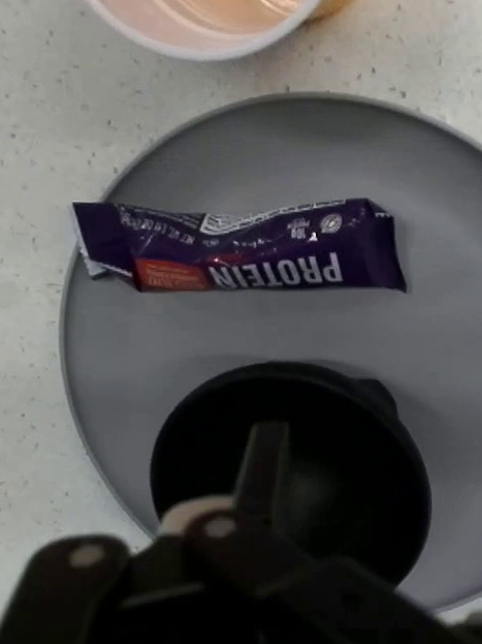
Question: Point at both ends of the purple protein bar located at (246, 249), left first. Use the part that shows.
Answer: (75, 253) and (406, 245)

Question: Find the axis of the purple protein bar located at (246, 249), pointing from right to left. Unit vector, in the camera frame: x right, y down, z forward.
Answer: (-0.94, 0.01, 0.33)

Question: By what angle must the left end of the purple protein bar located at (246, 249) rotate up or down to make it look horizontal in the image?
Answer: Turn it up by 1°

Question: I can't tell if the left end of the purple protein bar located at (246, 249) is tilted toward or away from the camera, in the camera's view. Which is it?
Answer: Away

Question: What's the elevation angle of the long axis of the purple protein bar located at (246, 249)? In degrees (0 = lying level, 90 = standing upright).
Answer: 1°

